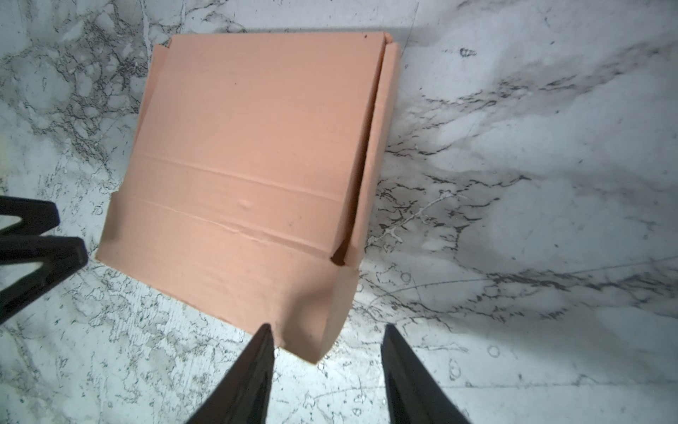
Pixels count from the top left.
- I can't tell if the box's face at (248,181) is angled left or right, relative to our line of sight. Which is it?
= Left.
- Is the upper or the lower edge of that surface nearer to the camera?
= Lower.
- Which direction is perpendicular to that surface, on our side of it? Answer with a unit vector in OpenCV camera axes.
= [-0.24, -0.13, -0.96]
